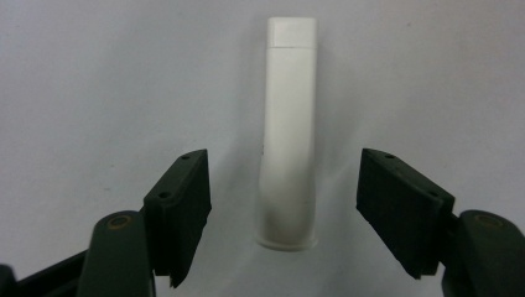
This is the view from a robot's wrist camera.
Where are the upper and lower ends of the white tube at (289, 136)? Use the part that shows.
(293, 17) and (284, 249)
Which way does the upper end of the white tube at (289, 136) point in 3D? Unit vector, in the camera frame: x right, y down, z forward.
x=0.04, y=-1.00, z=-0.02
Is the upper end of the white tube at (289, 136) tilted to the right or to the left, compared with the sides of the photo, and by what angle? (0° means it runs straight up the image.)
to the right by 2 deg
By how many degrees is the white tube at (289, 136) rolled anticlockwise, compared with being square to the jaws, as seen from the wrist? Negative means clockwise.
-2
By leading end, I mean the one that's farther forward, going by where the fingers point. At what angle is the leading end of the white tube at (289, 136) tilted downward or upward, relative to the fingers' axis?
upward by 73 deg
